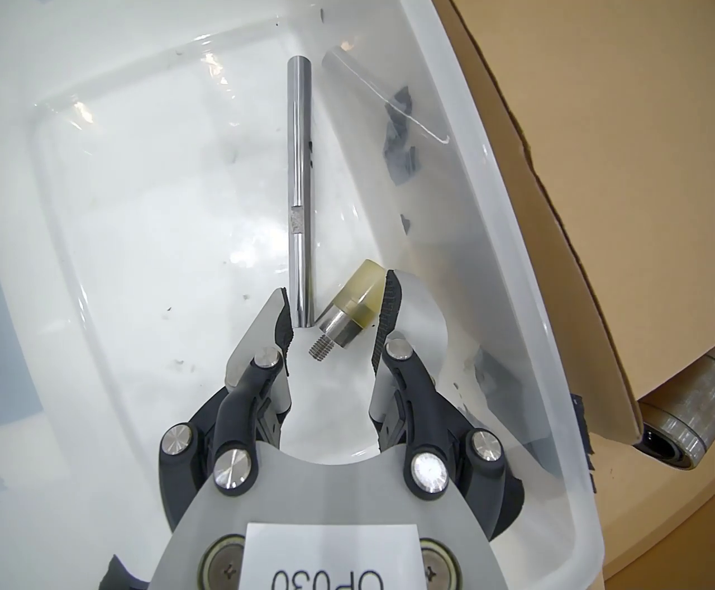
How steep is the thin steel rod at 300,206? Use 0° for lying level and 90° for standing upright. 2 deg
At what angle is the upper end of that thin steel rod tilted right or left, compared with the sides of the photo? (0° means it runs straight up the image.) 0 deg
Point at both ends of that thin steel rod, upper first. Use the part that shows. 298,55 and 301,327
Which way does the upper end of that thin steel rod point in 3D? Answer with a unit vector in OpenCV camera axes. x=-0.01, y=-1.00, z=-0.01
